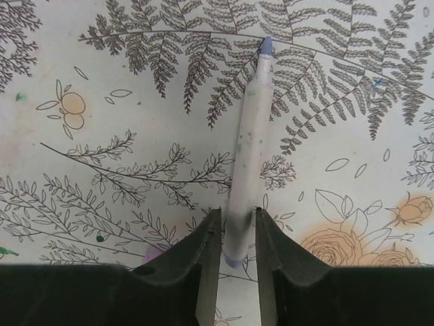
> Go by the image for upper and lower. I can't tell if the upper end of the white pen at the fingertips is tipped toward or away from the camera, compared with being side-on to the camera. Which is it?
toward
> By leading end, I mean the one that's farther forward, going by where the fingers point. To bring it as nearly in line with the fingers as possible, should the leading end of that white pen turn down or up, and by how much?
turn it 58° down
